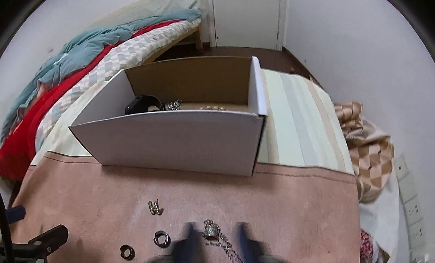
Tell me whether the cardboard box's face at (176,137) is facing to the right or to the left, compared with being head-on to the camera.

left

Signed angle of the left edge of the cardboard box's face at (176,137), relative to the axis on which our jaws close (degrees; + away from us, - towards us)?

7

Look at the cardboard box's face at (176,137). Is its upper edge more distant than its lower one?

nope

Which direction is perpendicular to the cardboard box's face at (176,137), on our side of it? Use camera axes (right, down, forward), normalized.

x=-0.12, y=0.69, z=-0.71

